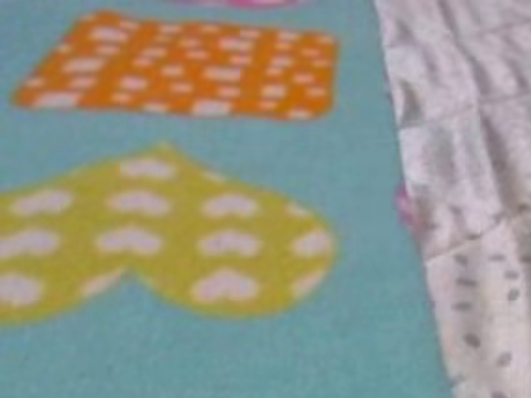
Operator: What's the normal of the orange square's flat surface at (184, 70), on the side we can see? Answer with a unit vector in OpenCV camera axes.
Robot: x=-0.07, y=-0.89, z=-0.44
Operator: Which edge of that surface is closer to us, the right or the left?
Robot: right
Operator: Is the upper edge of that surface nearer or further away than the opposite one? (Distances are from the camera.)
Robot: further away
